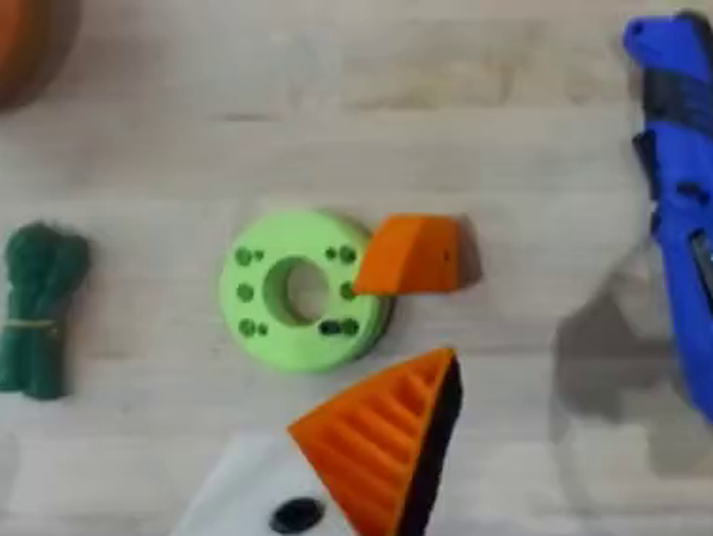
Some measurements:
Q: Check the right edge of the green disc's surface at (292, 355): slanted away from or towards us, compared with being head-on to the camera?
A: Towards us
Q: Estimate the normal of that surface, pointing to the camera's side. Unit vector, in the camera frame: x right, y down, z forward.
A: (-0.43, -0.02, -0.90)
